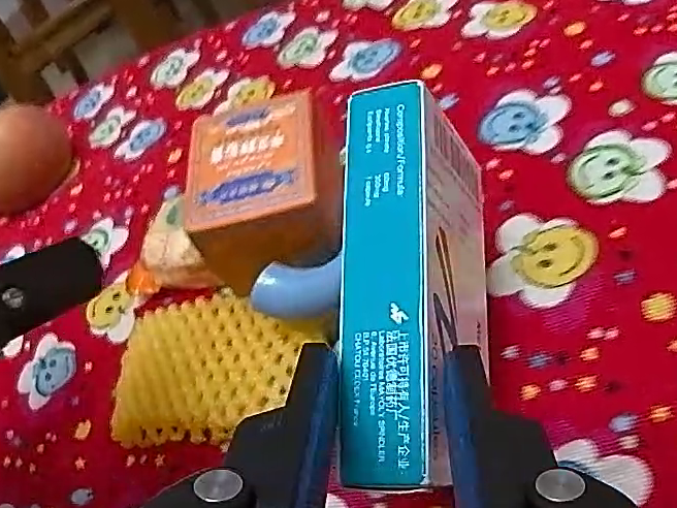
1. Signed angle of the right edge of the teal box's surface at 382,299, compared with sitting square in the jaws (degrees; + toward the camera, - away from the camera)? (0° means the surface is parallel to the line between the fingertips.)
18
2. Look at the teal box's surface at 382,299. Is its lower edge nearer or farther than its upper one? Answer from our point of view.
nearer
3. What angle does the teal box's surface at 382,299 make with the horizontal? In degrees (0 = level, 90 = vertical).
20 deg
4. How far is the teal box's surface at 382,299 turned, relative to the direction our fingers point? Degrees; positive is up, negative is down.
38
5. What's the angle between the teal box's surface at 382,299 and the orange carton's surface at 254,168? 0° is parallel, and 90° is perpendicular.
11 deg
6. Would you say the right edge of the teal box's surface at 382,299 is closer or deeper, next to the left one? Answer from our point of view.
closer
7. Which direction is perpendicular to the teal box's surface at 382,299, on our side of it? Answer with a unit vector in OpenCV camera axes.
(-0.39, -0.30, -0.87)
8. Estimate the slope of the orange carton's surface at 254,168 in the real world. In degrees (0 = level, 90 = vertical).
12 deg
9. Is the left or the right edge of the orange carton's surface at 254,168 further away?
left
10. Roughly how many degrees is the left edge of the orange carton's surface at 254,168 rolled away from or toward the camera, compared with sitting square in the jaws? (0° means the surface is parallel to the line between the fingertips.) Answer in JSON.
{"direction": "away", "degrees": 13}
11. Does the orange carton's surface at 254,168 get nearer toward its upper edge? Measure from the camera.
no
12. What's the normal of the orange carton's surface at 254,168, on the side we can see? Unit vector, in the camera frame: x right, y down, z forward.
(-0.29, -0.47, -0.83)
